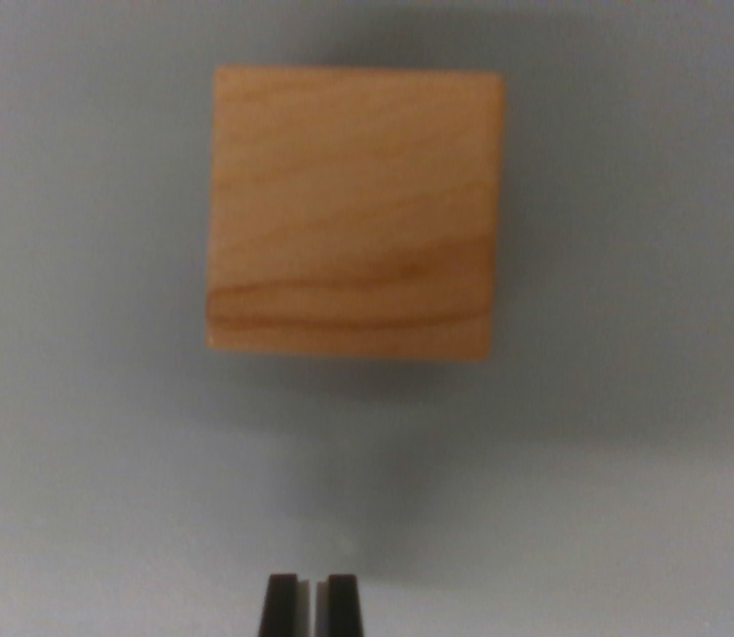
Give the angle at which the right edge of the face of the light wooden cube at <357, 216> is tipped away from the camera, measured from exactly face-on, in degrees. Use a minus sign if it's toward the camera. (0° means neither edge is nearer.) 1
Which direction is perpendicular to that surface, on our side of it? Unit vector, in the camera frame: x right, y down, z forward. (0.03, 0.08, -1.00)
